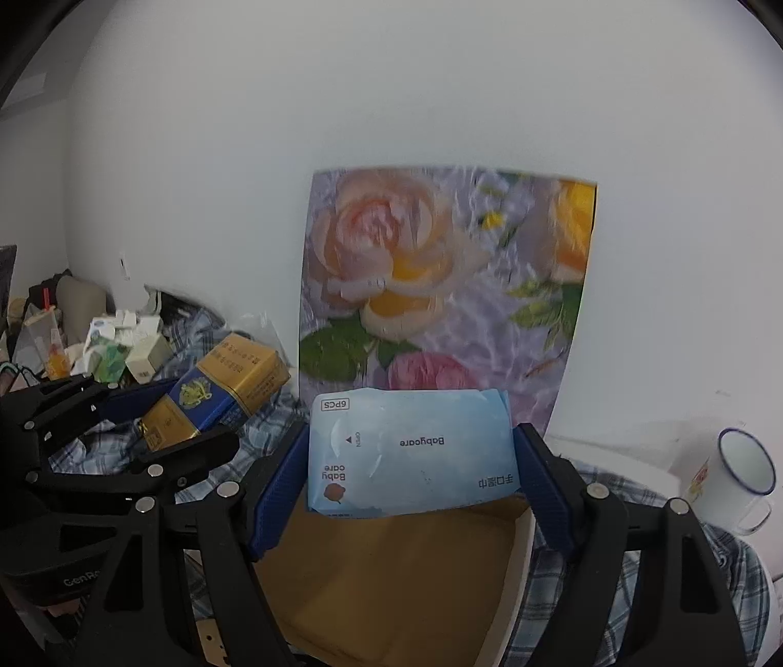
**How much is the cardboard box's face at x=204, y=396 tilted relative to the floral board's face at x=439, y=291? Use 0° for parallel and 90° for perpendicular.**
60°.

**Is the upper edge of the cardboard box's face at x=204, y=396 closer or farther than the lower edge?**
Farther.

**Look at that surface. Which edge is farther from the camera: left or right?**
Left.

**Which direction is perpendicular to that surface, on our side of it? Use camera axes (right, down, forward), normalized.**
(-0.14, -0.75, -0.65)

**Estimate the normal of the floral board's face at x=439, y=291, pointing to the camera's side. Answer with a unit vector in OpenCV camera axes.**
(-0.46, 0.18, -0.87)

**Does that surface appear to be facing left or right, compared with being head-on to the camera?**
Left.

